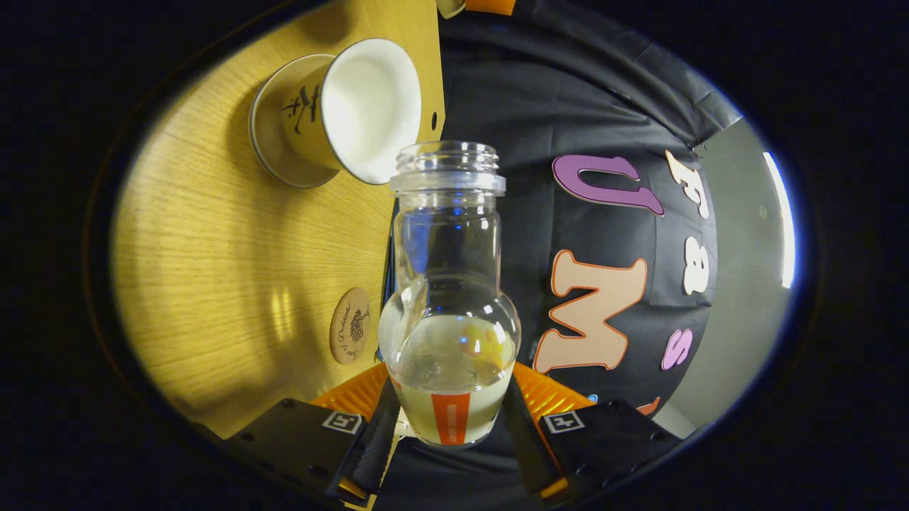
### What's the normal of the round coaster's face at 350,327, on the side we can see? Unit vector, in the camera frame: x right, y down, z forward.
(0.98, 0.17, -0.04)

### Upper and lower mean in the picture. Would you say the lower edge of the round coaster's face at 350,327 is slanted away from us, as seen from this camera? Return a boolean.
True

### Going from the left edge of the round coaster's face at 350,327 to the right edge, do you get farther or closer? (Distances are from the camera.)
Farther.

